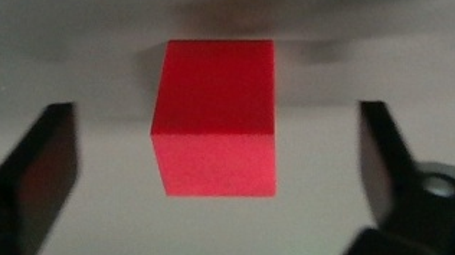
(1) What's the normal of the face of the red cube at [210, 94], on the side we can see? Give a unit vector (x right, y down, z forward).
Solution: [-0.05, -0.53, -0.85]
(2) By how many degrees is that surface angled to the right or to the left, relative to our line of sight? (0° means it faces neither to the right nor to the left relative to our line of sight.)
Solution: Left by 5 deg.
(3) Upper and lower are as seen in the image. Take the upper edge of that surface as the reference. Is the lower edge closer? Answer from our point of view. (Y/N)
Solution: Y
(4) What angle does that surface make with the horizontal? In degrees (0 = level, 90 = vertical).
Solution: 89 deg.
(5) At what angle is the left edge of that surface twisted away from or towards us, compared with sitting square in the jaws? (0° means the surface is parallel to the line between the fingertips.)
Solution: 0 deg.
